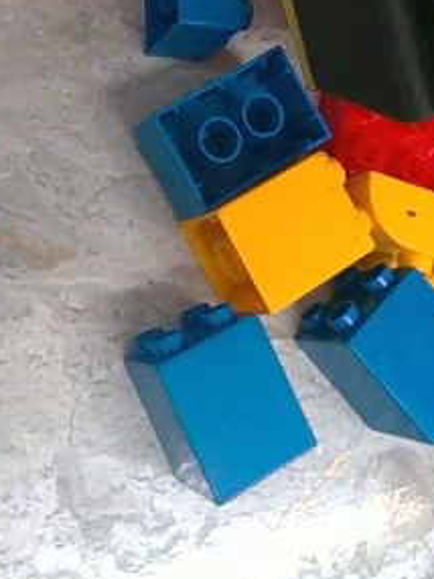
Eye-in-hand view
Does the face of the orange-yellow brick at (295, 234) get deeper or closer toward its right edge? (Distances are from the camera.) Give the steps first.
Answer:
Normal (right, down, forward): x=0.36, y=-0.05, z=-0.93
Result: deeper
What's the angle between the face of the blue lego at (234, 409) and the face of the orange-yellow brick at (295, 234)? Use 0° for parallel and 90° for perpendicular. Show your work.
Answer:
Normal (right, down, forward): x=0.34, y=-0.03, z=-0.94
Other normal: x=0.36, y=-0.05, z=-0.93
Result: 2 degrees
